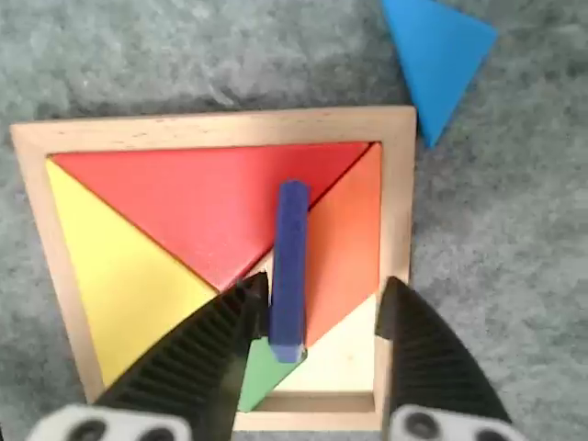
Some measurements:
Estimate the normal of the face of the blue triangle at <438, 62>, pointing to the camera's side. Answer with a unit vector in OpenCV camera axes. x=-0.12, y=0.37, z=-0.92
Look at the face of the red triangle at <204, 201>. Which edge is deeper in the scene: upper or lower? The lower edge
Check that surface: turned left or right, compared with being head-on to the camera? Left
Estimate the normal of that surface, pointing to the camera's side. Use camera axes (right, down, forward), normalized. x=-0.08, y=0.36, z=-0.93
